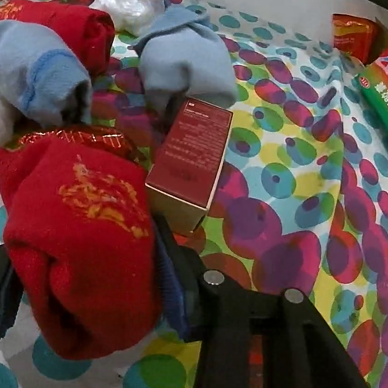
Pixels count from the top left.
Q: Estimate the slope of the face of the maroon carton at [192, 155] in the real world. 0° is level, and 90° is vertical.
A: 2°.
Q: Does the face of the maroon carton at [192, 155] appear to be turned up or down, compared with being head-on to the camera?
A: Up.
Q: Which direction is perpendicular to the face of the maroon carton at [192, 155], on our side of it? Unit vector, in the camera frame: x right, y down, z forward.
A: [0.26, -0.51, -0.82]
